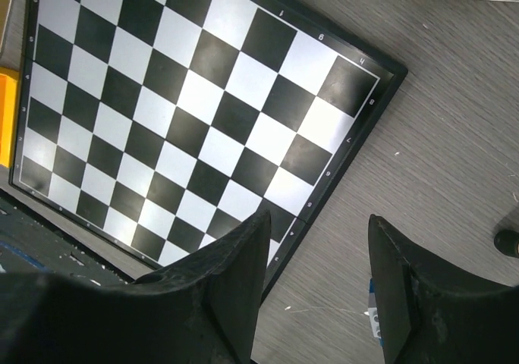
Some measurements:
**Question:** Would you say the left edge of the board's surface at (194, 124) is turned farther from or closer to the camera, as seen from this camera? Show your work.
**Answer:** Normal (right, down, forward): x=-0.36, y=0.36, z=-0.86
Result: Farther

